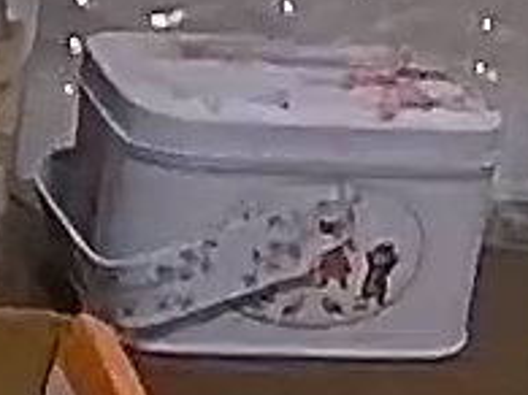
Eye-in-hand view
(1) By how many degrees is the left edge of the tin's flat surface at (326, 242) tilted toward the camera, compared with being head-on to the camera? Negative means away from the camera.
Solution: 22
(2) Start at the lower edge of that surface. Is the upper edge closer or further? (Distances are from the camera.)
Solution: Closer.
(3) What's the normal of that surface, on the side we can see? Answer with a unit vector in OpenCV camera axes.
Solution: x=0.34, y=0.27, z=-0.90
